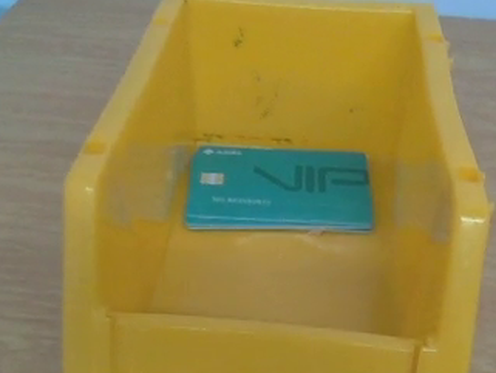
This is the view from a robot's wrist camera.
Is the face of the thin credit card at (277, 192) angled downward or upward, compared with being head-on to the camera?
Upward.
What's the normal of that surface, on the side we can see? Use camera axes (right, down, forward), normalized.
[-0.01, -0.76, -0.65]
